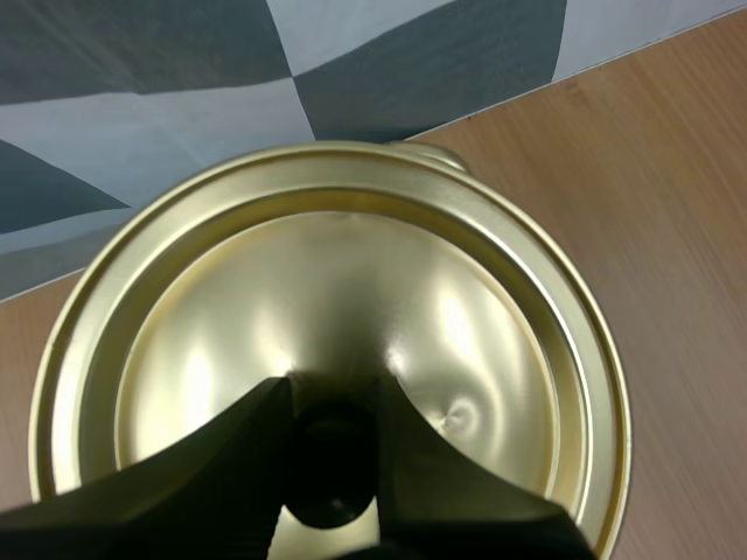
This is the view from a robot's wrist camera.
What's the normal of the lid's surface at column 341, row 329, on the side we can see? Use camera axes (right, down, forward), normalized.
x=-0.01, y=-0.08, z=-1.00

